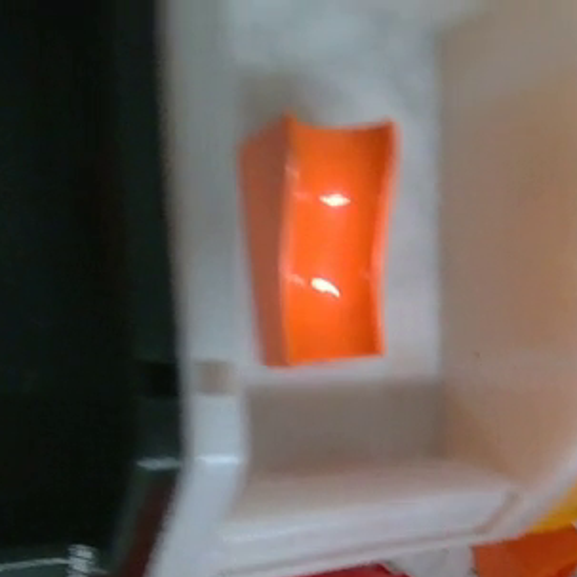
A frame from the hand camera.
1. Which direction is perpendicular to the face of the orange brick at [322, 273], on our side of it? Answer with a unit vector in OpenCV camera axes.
x=0.43, y=0.19, z=-0.88
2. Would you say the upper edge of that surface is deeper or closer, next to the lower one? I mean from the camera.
closer
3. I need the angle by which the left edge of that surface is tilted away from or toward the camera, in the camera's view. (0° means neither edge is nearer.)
toward by 28°
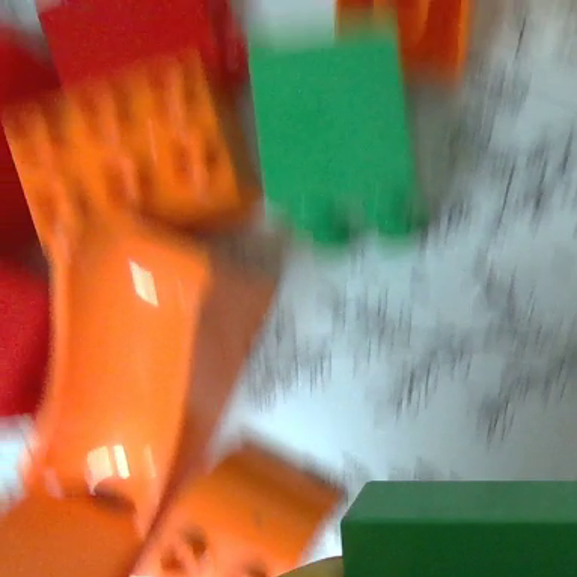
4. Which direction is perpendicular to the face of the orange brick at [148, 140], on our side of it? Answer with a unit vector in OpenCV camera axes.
x=-0.31, y=-0.20, z=-0.93
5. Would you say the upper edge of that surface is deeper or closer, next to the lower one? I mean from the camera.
deeper
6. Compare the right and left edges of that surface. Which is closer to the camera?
right
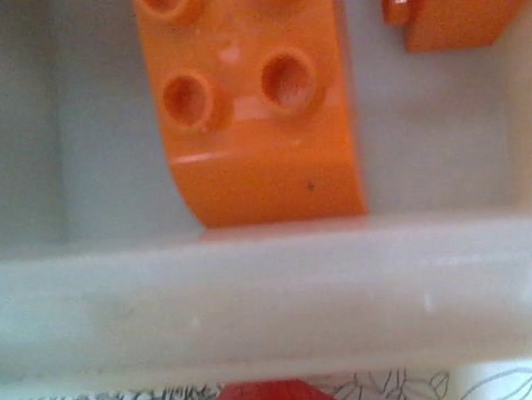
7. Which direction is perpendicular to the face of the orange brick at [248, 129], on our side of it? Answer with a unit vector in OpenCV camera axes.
x=-0.15, y=0.13, z=-0.98
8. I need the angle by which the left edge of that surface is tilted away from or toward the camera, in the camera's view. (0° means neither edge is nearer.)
away by 11°
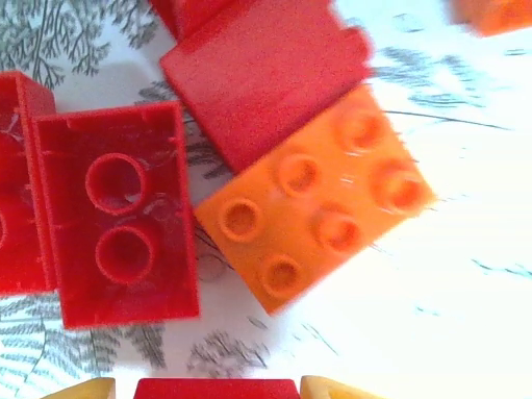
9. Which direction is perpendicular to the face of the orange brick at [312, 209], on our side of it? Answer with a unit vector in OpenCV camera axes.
x=0.12, y=0.01, z=-0.99
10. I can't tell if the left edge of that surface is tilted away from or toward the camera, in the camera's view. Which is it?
toward
